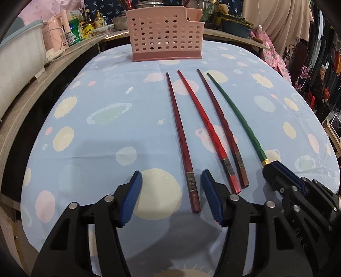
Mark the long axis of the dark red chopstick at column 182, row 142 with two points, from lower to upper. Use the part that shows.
column 196, row 213 and column 166, row 72
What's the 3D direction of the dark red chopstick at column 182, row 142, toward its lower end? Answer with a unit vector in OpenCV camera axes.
x=0.13, y=0.81, z=-0.57
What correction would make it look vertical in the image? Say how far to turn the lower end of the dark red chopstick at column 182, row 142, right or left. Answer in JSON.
{"turn": "left", "degrees": 12}
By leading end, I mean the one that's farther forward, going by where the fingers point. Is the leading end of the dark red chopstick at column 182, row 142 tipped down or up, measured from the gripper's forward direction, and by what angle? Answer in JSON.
{"direction": "up", "degrees": 39}
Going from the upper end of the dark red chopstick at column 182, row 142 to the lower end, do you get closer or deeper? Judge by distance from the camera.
closer
